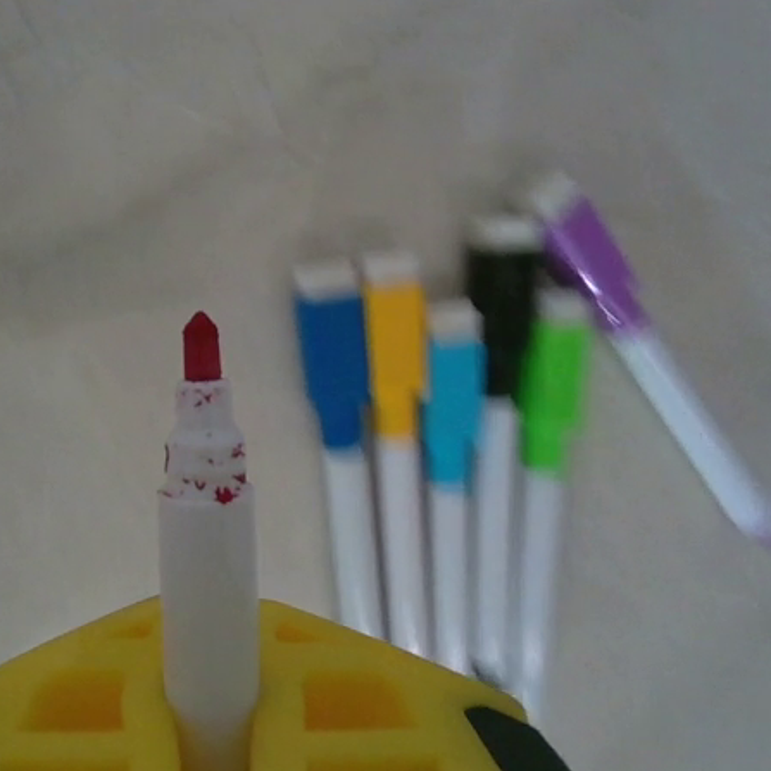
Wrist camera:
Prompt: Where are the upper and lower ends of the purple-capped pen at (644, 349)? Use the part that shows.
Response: (538, 176) and (767, 546)

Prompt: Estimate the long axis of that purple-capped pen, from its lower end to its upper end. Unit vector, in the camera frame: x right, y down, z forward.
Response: (-0.55, -0.69, -0.48)

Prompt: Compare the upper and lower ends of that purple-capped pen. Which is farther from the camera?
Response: the lower end

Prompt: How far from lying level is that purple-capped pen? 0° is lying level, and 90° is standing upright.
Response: 5 degrees

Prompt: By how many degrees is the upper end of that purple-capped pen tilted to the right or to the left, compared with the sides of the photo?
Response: to the left by 32 degrees

